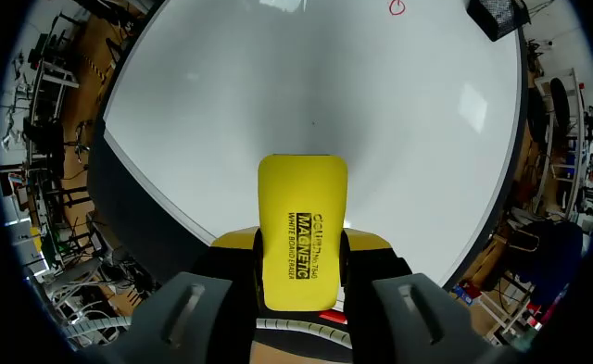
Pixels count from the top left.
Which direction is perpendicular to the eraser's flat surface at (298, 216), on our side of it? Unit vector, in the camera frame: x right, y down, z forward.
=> [-0.01, 0.04, -1.00]
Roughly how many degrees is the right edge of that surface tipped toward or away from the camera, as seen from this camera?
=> 0 degrees
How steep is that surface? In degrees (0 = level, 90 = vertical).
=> 9 degrees
